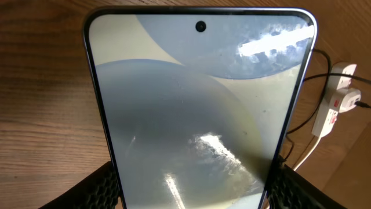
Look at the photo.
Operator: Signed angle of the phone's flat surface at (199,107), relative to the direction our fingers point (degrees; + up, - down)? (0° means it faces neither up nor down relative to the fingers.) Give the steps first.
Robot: Normal (right, down, forward): x=0.01, y=0.44, z=-0.90
Fingers: x=0.00, y=-0.44, z=0.90
Result: 0
